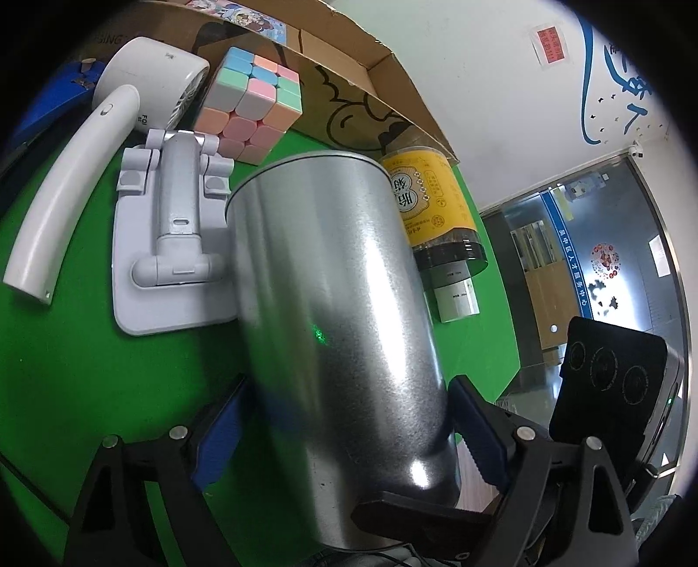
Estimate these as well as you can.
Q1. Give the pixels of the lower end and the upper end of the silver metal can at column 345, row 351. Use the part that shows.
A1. column 393, row 544 and column 302, row 154

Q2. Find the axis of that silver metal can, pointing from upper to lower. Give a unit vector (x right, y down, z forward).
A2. [0.22, 0.96, -0.18]

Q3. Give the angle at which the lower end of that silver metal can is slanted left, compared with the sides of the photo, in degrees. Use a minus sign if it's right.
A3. -13

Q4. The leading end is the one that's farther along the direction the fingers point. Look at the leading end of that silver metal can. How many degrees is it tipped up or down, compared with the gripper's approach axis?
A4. 68° up

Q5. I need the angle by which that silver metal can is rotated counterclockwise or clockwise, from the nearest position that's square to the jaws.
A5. 14° counterclockwise

